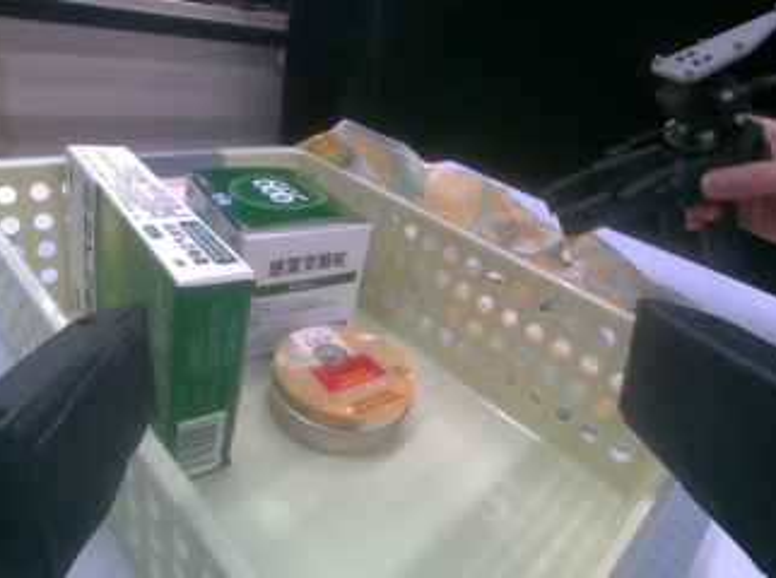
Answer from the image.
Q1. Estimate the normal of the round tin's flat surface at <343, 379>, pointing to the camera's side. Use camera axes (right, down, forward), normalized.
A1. x=0.24, y=-0.82, z=-0.52

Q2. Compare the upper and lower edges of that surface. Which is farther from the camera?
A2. The upper edge.

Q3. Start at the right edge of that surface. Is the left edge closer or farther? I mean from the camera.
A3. Closer.

